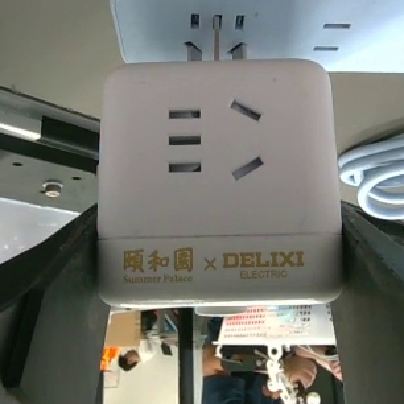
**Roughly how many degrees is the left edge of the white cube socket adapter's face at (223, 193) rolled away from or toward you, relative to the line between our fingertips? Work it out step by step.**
Normal (right, down, forward): (-0.06, -0.15, -0.99)
Line between the fingertips: (1.00, 0.00, -0.05)
Result: 1 deg away from me

